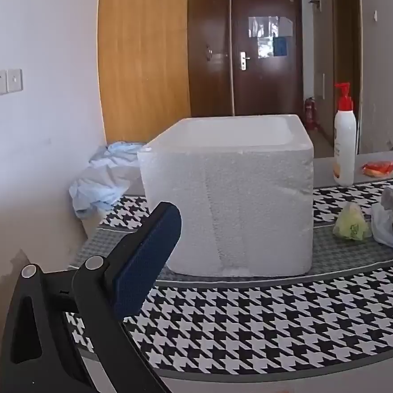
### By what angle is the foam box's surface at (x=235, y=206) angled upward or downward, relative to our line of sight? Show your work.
Normal (right, down, forward): x=-0.23, y=0.46, z=-0.86
Result: downward by 30°

